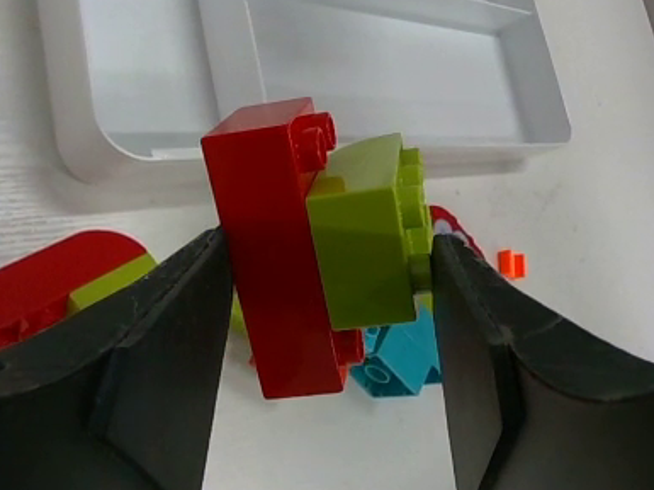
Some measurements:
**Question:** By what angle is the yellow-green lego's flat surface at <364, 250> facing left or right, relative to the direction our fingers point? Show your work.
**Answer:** Normal (right, down, forward): x=-0.15, y=0.39, z=-0.91
Fingers: x=0.03, y=-0.84, z=0.54
Result: 6° left

